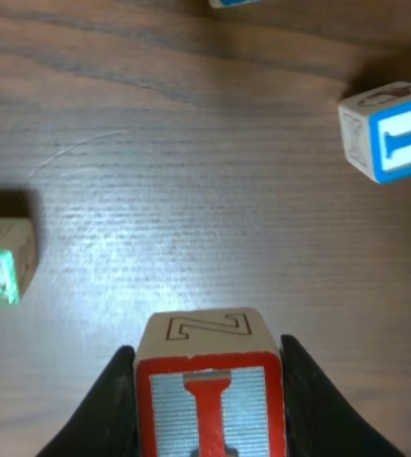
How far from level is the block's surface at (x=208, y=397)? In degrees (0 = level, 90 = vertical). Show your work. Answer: Normal (right, down, forward): x=0.06, y=0.06, z=-1.00
Up: x=0.09, y=0.44, z=-0.89
Result: 23 degrees.
